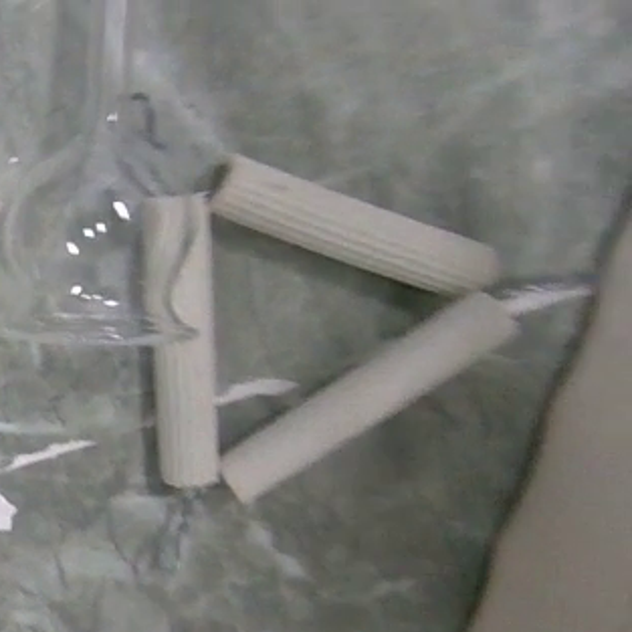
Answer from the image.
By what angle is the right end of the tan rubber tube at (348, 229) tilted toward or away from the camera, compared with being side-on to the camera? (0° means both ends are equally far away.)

31 degrees away

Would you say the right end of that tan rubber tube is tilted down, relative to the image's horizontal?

Yep

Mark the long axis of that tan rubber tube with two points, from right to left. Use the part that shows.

(493, 282) and (218, 182)

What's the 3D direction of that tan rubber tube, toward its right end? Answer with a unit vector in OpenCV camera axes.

x=0.79, y=0.34, z=0.52

